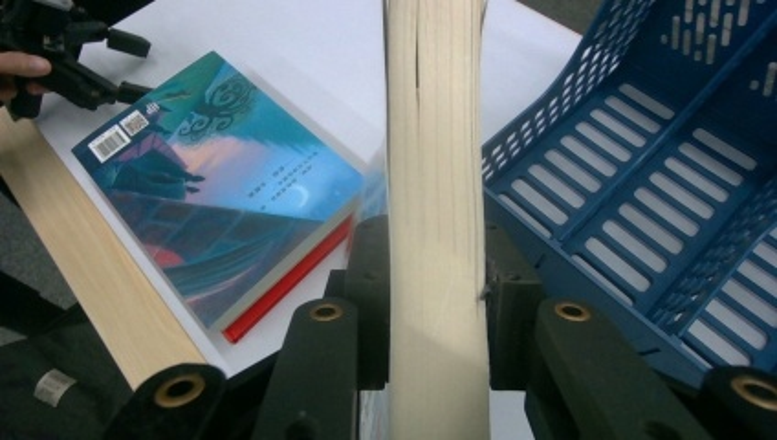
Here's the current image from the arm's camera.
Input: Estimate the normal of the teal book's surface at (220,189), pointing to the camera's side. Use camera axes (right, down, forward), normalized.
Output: x=-0.09, y=-0.41, z=-0.91
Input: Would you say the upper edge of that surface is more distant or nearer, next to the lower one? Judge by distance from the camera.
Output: more distant
